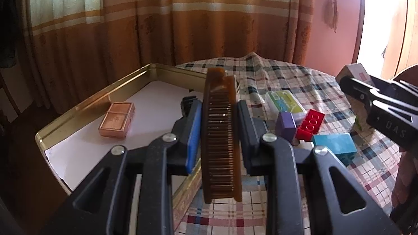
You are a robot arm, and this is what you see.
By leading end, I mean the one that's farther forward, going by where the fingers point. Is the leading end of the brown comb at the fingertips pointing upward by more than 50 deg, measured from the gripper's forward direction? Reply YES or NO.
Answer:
NO
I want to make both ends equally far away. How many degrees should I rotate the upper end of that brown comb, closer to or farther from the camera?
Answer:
turn it closer to the camera by 22 deg
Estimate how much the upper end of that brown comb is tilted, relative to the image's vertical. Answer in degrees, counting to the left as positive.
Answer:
0
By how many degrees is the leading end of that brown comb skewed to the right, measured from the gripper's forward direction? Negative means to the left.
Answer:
0
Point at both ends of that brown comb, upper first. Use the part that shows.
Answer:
(219,66) and (220,203)
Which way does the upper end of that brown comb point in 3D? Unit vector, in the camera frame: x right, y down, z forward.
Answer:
x=0.03, y=-0.91, z=0.41
